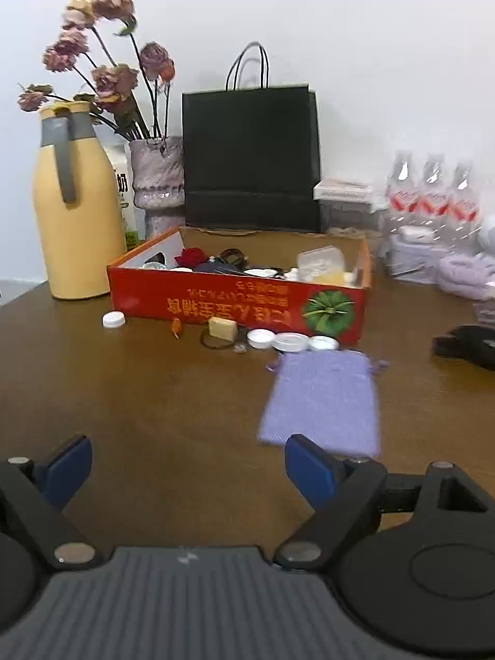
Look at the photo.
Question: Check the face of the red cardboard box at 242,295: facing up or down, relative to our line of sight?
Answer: Down

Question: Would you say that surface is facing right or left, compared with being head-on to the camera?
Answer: Left

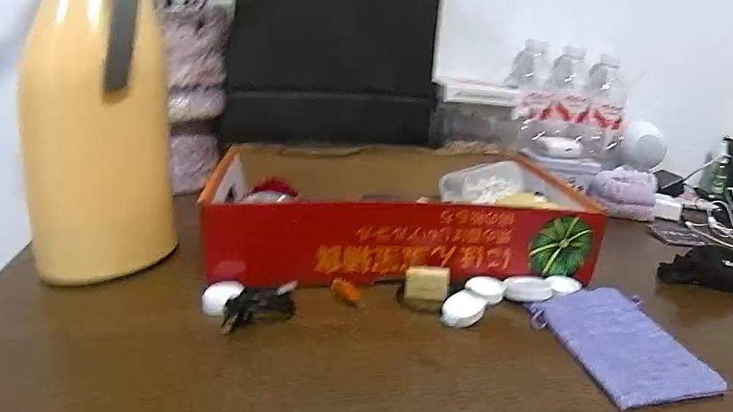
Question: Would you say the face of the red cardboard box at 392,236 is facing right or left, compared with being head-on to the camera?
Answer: Right

